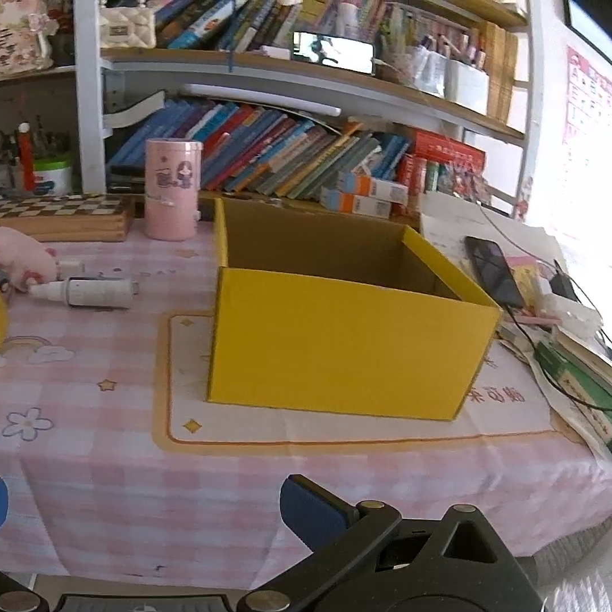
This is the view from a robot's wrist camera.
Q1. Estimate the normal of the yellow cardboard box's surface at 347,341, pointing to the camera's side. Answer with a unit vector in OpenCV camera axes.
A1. (0.20, 0.47, -0.86)

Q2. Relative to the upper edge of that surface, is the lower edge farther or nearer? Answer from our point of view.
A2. Farther.

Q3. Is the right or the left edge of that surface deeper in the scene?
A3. Right.

